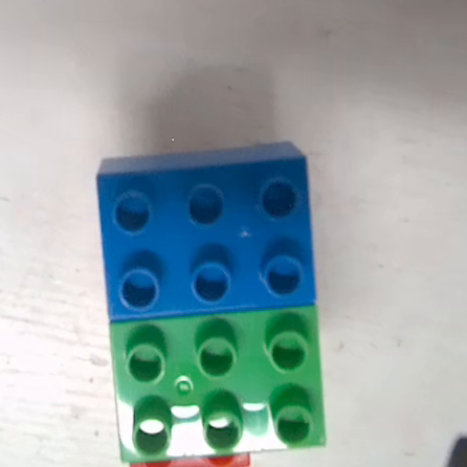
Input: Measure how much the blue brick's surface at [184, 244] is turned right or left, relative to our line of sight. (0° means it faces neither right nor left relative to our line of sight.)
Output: right by 5°
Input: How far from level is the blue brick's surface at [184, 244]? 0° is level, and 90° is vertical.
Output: 2°
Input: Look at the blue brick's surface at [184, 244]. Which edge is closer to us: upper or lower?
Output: upper
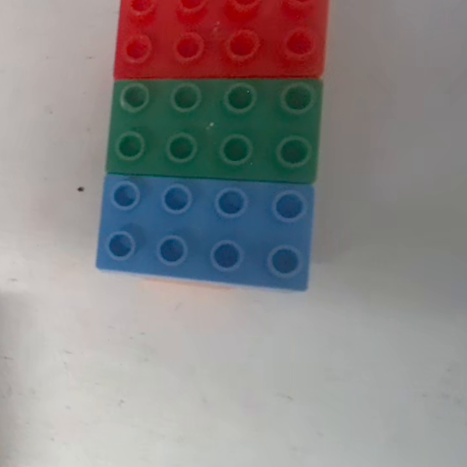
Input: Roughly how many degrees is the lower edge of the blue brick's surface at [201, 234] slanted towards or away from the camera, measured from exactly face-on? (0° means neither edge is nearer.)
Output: towards by 5°
